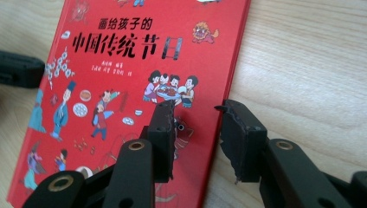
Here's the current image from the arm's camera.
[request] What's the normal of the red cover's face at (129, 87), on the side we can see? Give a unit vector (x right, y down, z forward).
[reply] x=-0.39, y=-0.14, z=-0.91
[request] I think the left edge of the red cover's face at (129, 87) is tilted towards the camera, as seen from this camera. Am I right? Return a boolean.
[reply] False
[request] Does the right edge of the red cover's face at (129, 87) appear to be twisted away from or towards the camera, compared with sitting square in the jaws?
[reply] Towards the camera
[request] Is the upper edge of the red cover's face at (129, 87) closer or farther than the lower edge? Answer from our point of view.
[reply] Farther
